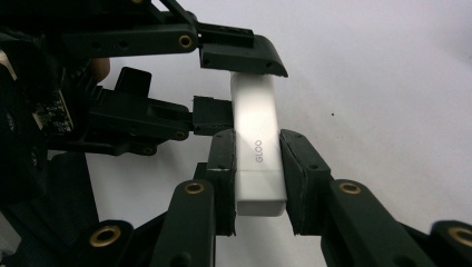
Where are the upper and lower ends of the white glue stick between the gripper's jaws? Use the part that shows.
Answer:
(251, 71) and (261, 216)
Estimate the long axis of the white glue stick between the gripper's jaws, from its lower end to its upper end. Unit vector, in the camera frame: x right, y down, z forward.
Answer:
(-0.02, -0.87, 0.48)
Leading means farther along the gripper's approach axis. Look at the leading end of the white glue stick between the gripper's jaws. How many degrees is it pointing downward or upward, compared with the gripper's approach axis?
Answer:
up by 43 degrees
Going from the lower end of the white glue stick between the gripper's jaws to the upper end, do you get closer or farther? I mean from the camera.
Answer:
farther
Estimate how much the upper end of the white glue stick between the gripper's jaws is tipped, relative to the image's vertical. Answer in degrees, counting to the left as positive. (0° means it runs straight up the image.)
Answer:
4
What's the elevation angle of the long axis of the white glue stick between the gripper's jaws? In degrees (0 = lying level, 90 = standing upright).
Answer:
0 degrees
